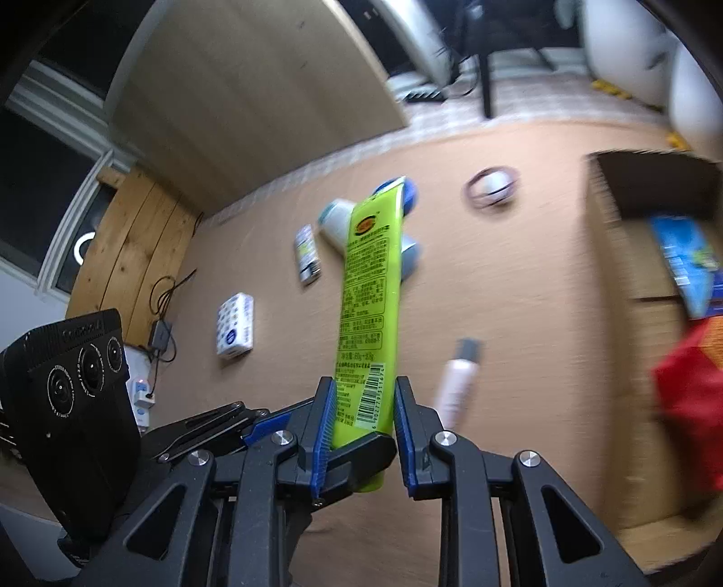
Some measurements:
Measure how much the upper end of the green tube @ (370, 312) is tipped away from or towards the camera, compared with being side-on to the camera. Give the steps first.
Ends: upper (378, 175); lower (361, 450)
Axis, lower to upper (right, down, forward): (0.07, -0.95, 0.30)
Result: 18 deg away
